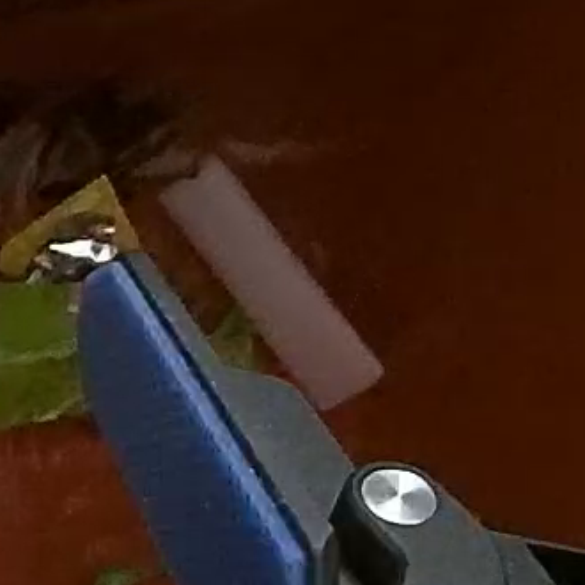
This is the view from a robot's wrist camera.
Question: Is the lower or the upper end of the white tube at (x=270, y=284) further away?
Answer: the lower end

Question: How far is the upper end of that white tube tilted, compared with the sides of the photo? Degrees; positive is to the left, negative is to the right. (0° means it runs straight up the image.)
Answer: 39

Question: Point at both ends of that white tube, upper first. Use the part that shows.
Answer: (x=177, y=172) and (x=360, y=397)

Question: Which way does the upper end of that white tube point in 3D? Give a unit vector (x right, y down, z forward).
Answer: x=-0.63, y=-0.75, z=-0.20

